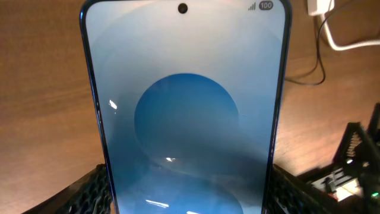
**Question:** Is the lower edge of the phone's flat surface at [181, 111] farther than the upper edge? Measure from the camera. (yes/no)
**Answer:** yes

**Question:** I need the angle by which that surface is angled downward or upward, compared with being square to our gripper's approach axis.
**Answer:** upward by 10°

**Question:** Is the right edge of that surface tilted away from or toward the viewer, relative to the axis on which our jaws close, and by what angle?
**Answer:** 0°

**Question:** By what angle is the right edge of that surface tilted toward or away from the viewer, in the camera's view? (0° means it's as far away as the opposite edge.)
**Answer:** toward the viewer by 2°

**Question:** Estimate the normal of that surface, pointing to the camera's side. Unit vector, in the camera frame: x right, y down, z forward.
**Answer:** (0.00, 0.28, -0.96)

